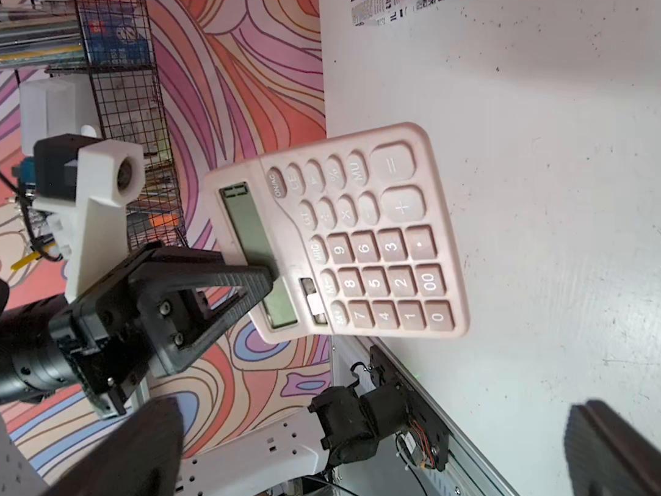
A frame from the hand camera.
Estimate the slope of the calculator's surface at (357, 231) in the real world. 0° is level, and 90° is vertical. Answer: 38 degrees
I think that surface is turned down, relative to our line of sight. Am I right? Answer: Yes
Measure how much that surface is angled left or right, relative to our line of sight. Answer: Left by 27 degrees
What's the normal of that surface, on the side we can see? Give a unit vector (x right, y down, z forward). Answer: (-0.47, 0.46, -0.76)
